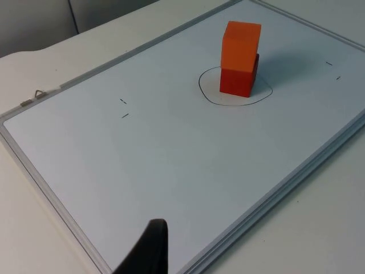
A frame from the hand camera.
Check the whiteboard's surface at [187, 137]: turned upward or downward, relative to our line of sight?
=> Up.
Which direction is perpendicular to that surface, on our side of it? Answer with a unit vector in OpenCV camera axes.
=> (-0.04, -0.67, -0.74)
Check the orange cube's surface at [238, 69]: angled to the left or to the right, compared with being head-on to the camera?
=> Left.
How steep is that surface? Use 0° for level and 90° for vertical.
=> 88 degrees.
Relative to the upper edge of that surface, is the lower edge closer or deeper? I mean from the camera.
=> Deeper.
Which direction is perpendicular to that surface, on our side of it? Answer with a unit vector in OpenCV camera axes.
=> (-0.31, 0.73, -0.61)
